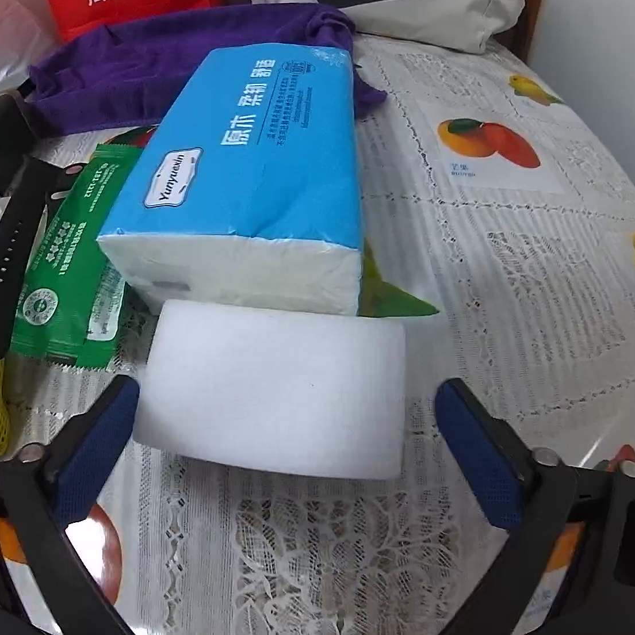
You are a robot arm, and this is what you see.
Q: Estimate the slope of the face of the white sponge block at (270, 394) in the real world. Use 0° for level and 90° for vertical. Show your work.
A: Normal (right, down, forward): [0.04, -0.37, -0.93]
Up: [0.03, -0.45, -0.89]
Result: 5 degrees
